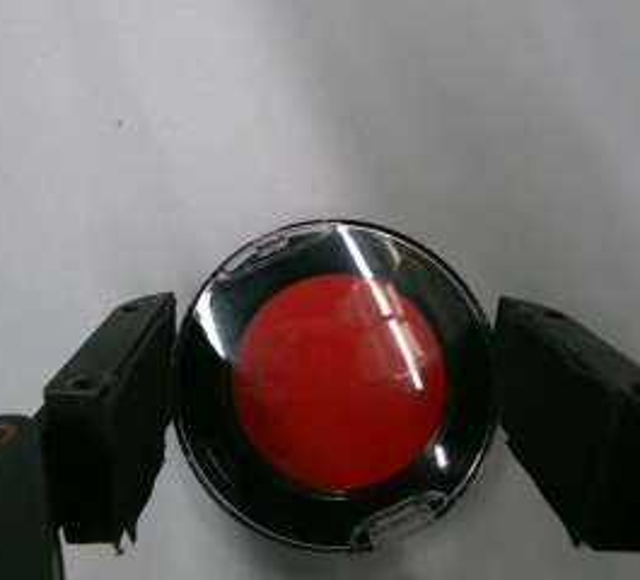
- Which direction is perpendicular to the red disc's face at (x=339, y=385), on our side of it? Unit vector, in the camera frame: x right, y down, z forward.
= [0.04, -0.09, -0.99]
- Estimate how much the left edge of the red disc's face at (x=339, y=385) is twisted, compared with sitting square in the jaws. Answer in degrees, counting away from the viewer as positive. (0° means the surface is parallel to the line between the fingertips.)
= 2
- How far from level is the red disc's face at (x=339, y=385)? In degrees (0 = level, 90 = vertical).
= 2°
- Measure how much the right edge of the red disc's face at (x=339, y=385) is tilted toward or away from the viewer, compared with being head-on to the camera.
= 4° away from the viewer
